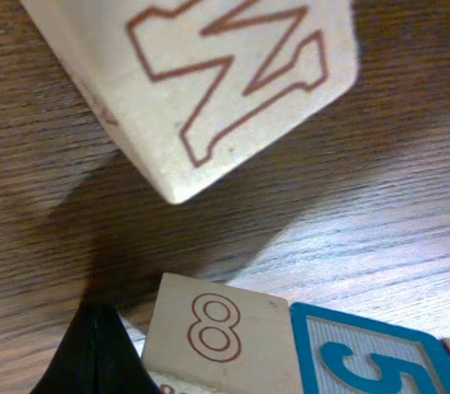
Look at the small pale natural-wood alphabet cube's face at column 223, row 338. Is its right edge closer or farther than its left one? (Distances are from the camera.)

Farther

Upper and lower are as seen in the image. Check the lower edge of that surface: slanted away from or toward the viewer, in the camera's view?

Toward

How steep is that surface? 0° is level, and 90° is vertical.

87 degrees

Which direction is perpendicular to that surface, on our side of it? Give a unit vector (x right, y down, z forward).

x=0.16, y=-0.84, z=-0.53

